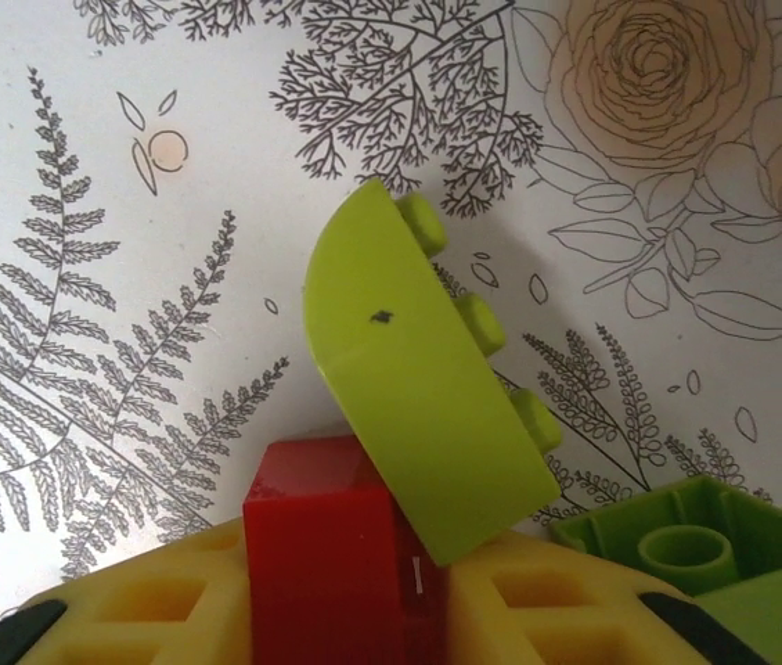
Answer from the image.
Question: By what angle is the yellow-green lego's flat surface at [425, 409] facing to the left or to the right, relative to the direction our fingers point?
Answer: 4 degrees to the left

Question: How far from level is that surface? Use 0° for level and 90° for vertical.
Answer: 5 degrees

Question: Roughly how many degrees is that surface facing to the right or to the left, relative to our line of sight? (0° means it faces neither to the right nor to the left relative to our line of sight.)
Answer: 5 degrees to the right

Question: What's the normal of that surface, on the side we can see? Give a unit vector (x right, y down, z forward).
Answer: (0.02, 0.06, -1.00)

